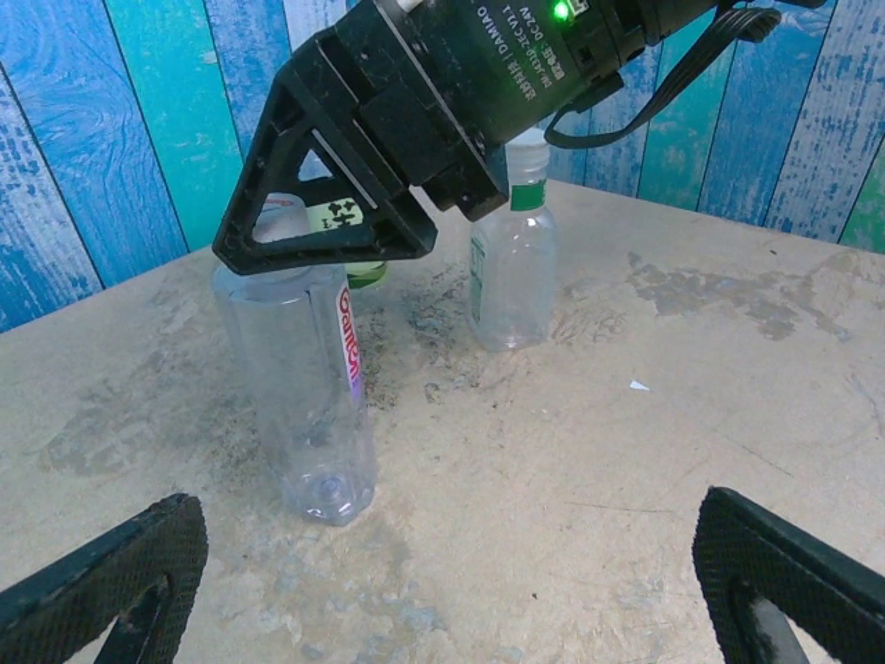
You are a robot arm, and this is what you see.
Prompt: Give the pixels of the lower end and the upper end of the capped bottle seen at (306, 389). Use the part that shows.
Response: (339, 526) and (274, 254)

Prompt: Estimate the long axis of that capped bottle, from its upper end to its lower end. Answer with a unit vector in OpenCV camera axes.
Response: (0.01, 0.79, 0.62)

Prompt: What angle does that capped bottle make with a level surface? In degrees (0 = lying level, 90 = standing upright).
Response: 87 degrees.

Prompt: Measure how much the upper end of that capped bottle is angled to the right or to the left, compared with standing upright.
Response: 0 degrees.

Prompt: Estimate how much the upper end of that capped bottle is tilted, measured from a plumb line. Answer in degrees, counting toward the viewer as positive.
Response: 3

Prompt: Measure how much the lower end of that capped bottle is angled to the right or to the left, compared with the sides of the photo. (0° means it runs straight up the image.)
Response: To the right by 13 degrees.

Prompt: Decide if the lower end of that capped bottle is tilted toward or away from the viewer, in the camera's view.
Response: Away from the viewer.

